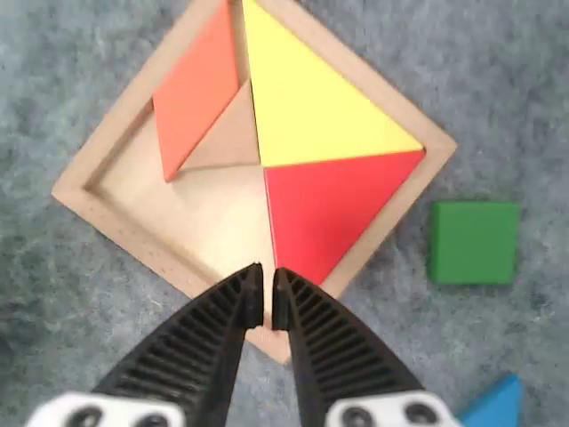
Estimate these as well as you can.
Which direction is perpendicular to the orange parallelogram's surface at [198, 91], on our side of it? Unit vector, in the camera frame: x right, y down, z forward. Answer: (0.01, 0.10, -1.00)
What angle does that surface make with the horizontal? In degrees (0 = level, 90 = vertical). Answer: 1°
